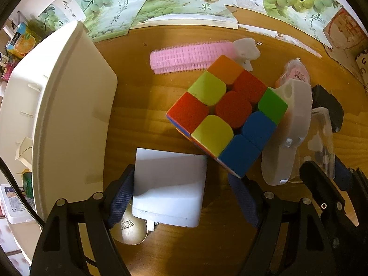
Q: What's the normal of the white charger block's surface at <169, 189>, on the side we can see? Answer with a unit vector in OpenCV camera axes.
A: [-0.14, -0.09, -0.99]
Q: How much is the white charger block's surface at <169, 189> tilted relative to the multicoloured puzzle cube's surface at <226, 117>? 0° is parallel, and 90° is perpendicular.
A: 3 deg.
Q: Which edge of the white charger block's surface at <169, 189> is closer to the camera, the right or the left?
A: The right edge.
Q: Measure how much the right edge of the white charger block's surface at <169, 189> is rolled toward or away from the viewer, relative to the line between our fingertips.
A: 10 deg toward the viewer.
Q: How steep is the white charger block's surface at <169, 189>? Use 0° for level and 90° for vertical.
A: 3 deg.
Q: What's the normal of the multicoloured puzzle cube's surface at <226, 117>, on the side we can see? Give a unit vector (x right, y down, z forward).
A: [-0.10, -0.11, -0.99]
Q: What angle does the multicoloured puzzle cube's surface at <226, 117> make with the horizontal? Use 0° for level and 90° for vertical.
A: 0 deg.
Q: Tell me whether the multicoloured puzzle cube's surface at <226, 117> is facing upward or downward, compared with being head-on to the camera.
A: Upward.
